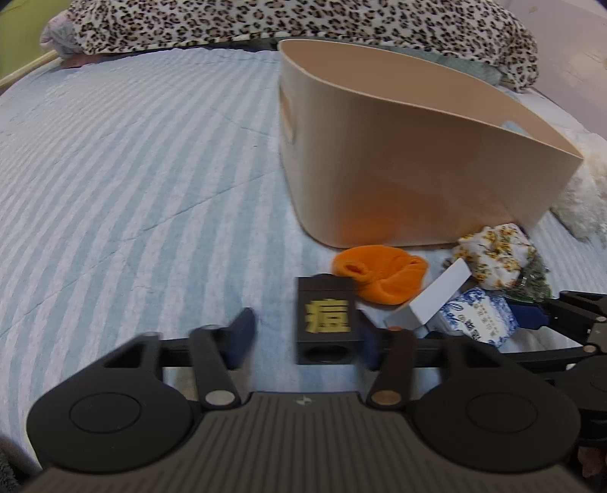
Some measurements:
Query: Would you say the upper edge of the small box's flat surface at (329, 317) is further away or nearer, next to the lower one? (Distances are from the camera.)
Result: further away
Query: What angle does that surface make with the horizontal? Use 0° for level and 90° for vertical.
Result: 15°
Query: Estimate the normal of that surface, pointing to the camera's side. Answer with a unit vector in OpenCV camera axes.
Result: [-0.07, -0.74, -0.67]
